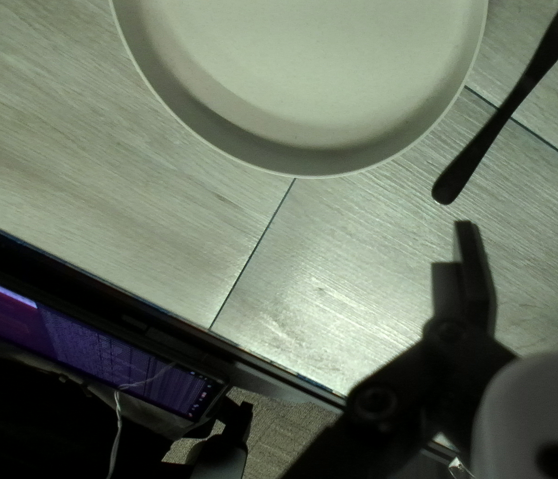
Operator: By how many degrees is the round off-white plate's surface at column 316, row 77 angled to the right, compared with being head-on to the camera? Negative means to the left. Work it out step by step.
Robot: Normal (right, down, forward): [-0.24, 0.39, -0.89]
Result: -10
